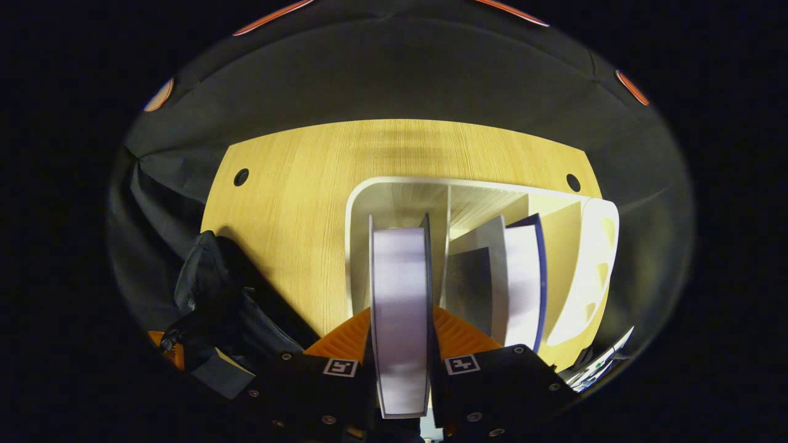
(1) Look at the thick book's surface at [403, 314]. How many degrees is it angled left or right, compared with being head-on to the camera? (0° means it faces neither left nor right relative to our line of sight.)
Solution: 3 deg left
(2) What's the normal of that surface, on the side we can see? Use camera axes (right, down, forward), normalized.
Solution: (-0.10, -0.36, -0.93)
